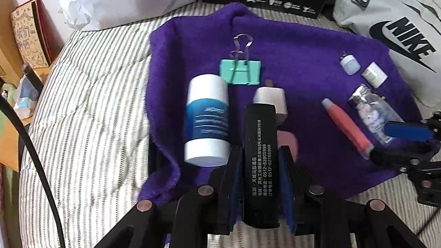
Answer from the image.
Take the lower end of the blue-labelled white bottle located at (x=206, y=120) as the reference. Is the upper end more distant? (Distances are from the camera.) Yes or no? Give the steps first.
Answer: Ends: upper (x=207, y=74); lower (x=207, y=166)
Axis, lower to upper (right, down, forward): [-0.03, -0.91, 0.41]
Result: Yes
